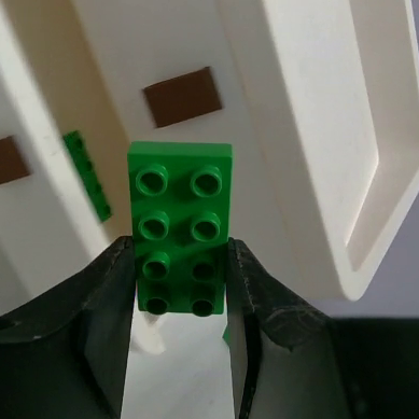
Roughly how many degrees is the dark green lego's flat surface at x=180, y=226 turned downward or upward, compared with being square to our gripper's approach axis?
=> 24° upward.
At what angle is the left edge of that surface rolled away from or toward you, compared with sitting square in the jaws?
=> 1° toward me.
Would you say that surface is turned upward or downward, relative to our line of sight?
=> Downward.
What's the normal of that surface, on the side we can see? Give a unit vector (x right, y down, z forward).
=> (0.04, 0.48, -0.88)
